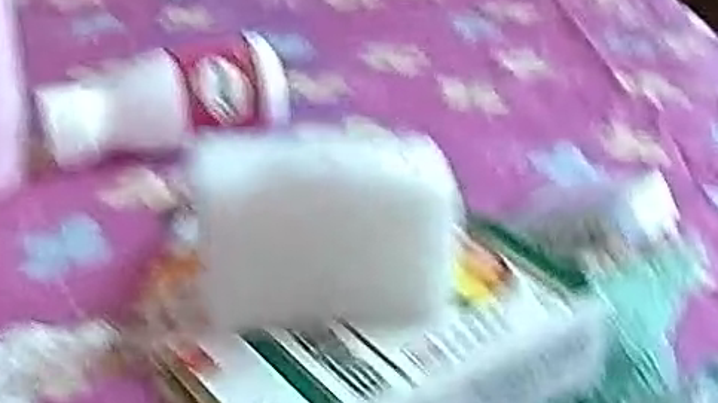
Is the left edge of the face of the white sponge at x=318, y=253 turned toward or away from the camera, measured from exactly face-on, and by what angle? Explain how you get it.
Normal (right, down, forward): (0.15, 0.41, -0.90)
Result: Toward the camera by 8°
